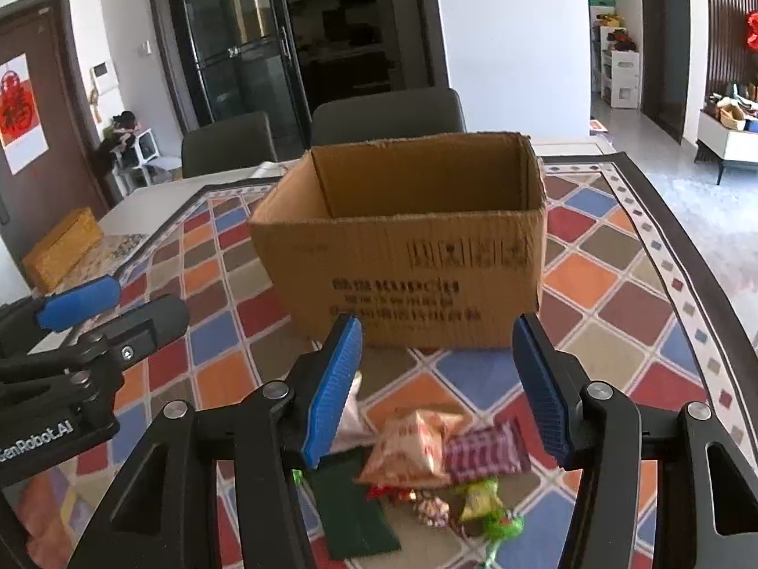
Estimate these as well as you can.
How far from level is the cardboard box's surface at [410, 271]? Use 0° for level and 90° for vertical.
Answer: 89 degrees.
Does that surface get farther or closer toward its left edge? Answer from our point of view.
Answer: Farther.
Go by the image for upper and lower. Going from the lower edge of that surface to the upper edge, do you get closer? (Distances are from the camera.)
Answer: Yes.
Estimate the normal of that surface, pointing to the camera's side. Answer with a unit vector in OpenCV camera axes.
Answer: [-0.25, 0.70, -0.67]
